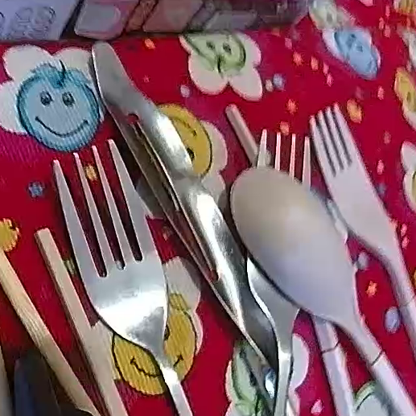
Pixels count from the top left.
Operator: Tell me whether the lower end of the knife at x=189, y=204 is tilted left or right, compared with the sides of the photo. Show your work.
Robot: Ends: lower x=272, y=370; upper x=88, y=49
Result: right
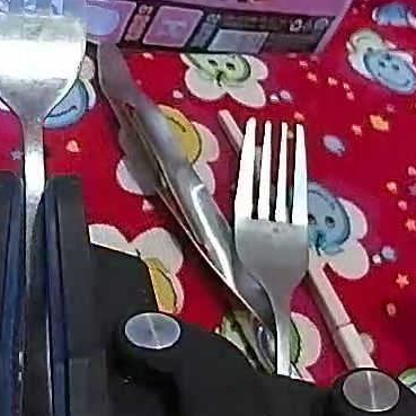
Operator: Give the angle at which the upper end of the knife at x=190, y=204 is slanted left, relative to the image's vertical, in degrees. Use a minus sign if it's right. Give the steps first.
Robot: Ends: upper x=93, y=46; lower x=284, y=361
Result: 31
